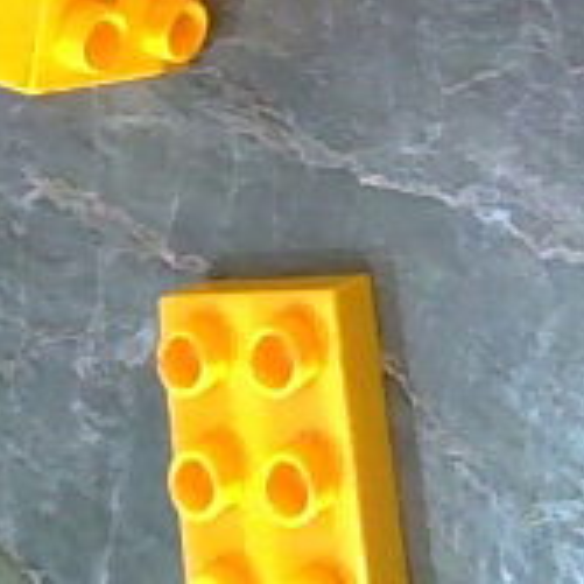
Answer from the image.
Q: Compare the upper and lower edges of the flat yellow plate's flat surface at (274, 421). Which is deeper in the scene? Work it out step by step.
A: Normal (right, down, forward): [-0.57, 0.22, -0.79]
Result: Lower
